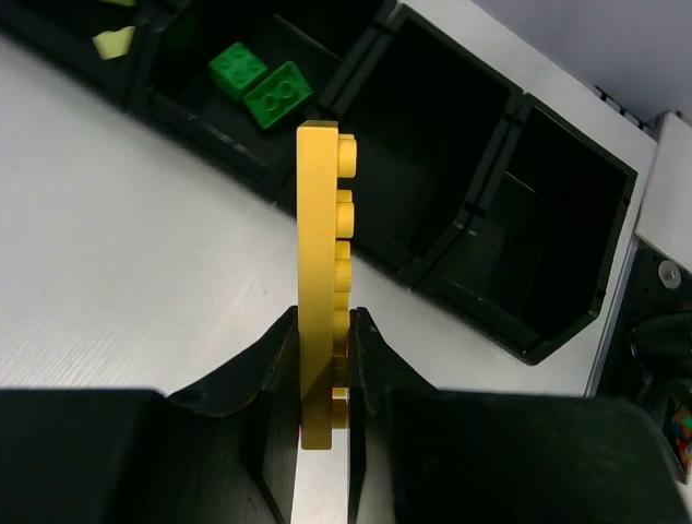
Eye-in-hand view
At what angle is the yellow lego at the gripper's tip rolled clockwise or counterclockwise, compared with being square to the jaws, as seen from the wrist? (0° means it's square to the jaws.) 1 deg clockwise
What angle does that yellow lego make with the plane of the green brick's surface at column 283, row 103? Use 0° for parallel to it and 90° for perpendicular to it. 20 deg
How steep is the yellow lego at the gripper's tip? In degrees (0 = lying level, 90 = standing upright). 32 deg
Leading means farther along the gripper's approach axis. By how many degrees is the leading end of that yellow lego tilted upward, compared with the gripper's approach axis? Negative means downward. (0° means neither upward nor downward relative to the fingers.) 59
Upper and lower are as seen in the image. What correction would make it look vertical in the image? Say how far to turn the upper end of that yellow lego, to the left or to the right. 0 deg
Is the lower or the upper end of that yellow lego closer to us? The upper end
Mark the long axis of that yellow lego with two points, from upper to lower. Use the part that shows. column 322, row 122 and column 321, row 449
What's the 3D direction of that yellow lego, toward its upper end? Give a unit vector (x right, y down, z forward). [0.02, -0.95, -0.32]
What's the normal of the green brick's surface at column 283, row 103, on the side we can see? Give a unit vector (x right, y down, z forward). [0.05, -0.03, -1.00]
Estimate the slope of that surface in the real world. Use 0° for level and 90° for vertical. 19 deg
